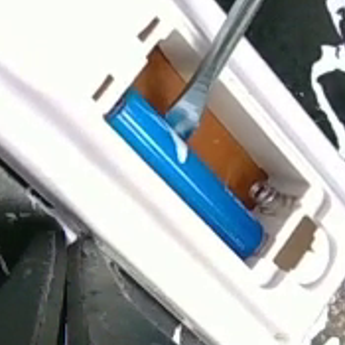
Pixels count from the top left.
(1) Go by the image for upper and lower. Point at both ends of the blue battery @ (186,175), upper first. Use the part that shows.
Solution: (119,100) and (255,251)
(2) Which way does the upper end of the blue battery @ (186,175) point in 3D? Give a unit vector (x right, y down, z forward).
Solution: [-0.58, -0.64, -0.50]
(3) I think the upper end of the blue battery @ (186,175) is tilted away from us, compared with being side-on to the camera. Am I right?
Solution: No
